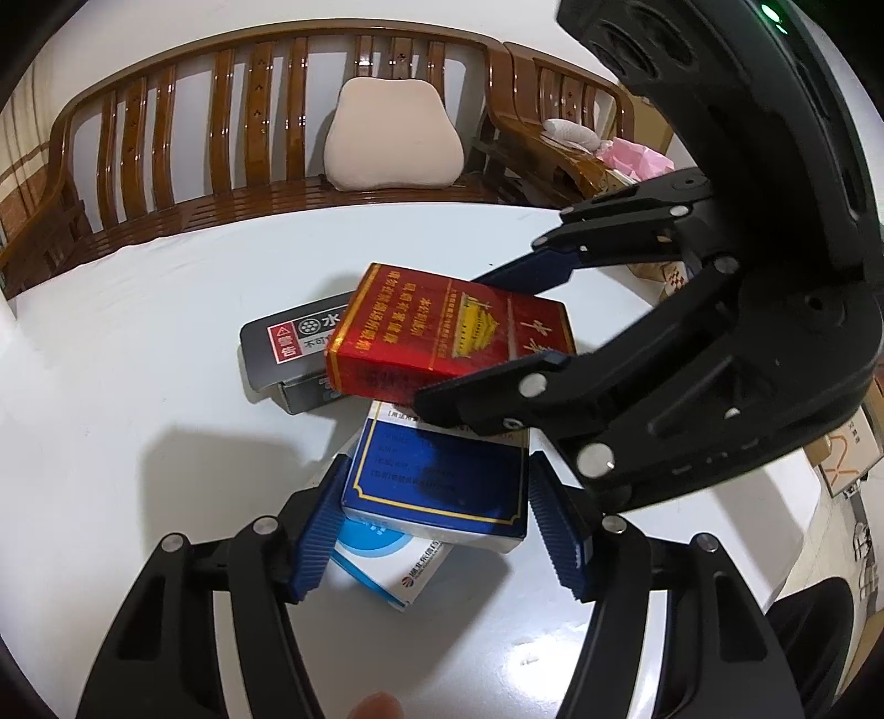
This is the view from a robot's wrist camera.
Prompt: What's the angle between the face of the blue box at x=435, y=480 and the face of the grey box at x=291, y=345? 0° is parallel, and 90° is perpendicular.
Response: 5 degrees

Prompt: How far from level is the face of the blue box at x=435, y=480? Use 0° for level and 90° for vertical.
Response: 4 degrees

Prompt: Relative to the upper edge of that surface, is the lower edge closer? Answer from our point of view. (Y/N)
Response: Y

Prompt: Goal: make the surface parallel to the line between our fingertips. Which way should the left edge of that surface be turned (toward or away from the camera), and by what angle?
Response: turn it 3 degrees away from the camera

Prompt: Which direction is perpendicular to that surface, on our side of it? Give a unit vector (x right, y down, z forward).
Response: [0.08, -0.63, -0.77]

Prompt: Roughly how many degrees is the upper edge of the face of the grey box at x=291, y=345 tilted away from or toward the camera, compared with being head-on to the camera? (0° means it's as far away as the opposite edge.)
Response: 44 degrees away from the camera

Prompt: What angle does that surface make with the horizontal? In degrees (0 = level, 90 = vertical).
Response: 1 degree

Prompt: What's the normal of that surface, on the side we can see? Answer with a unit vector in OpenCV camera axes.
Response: [0.16, -0.65, -0.74]

